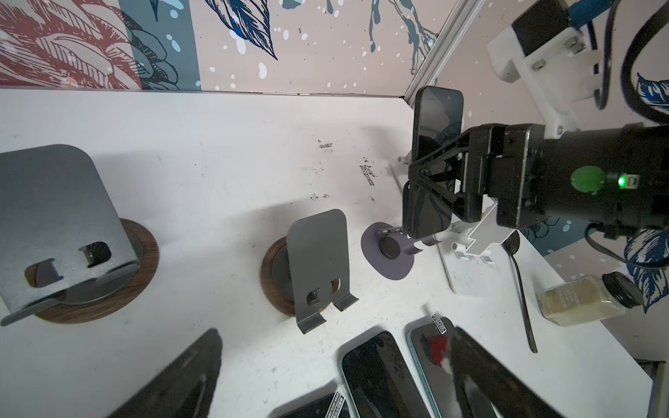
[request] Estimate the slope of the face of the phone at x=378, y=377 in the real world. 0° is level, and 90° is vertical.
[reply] 2°
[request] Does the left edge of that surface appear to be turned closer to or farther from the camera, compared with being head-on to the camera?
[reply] closer to the camera
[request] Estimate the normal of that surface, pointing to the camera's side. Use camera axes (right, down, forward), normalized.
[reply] x=0.33, y=-0.55, z=-0.77
